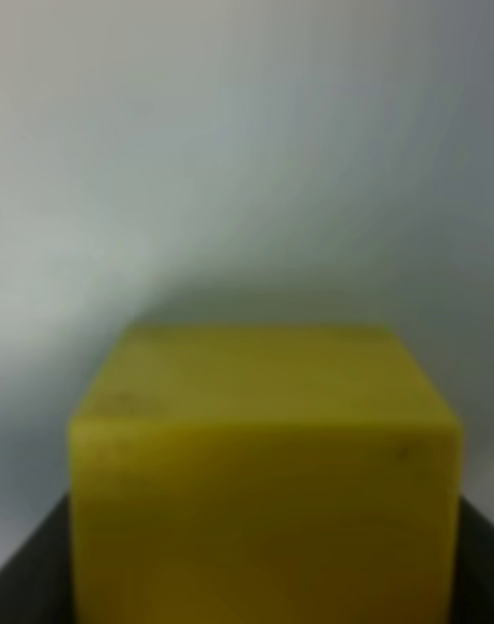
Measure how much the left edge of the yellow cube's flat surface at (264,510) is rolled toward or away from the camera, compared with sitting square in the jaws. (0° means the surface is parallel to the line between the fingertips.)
Away by 1°.
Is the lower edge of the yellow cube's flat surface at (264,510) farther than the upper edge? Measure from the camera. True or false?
True.
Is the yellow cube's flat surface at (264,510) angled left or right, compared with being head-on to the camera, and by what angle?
Right by 3°.
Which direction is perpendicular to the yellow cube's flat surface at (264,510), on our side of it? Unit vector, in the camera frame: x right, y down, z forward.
[0.02, 0.25, -0.97]
